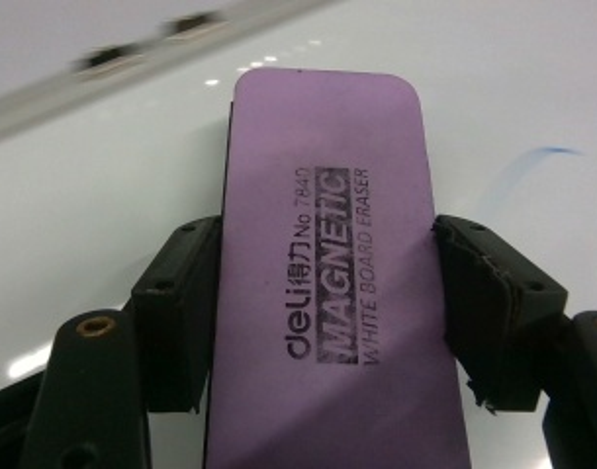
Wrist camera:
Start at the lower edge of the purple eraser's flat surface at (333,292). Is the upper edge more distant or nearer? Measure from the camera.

more distant

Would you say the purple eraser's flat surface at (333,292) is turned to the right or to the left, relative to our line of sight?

to the right

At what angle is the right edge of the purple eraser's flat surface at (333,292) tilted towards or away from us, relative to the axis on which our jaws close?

3 deg away from us

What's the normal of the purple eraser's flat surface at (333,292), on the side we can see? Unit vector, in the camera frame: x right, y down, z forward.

(0.07, -0.39, -0.92)

